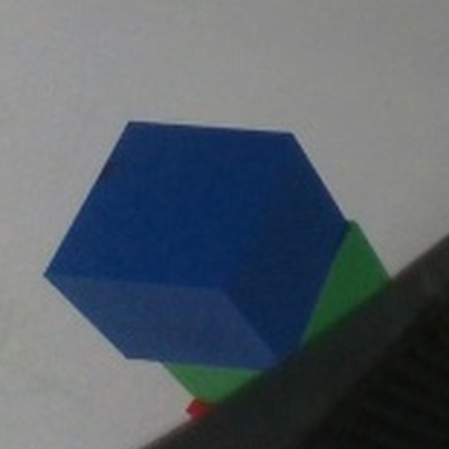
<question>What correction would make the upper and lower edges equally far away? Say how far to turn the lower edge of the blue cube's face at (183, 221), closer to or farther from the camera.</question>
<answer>turn it farther from the camera by 31 deg</answer>
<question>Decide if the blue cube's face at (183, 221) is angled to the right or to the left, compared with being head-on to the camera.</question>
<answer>to the left</answer>
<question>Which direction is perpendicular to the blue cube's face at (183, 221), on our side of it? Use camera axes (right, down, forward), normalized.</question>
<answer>(-0.37, -0.47, -0.80)</answer>
